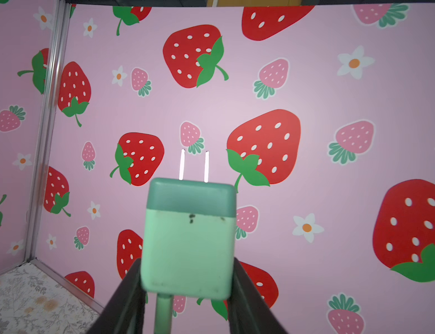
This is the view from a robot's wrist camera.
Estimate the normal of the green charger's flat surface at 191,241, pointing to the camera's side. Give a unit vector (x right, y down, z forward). x=0.12, y=-0.11, z=-0.99
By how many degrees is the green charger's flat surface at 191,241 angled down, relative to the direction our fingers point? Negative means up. -34
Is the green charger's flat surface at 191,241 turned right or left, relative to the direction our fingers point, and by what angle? Left by 4°
